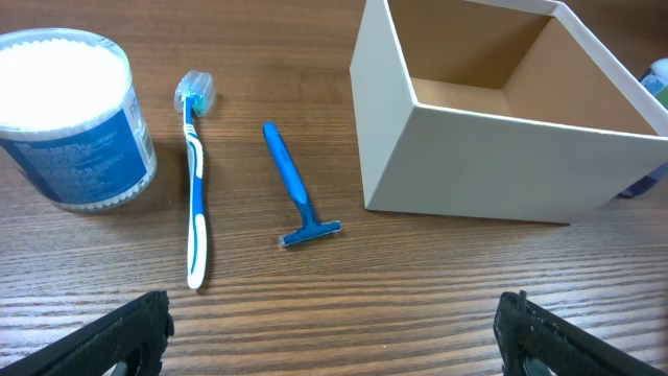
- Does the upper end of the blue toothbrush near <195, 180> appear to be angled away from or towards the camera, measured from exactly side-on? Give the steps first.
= Ends: upper <191, 70>; lower <199, 288>
Axis, lower to upper (right, down, forward): [-0.24, -0.82, 0.52]
Result: away
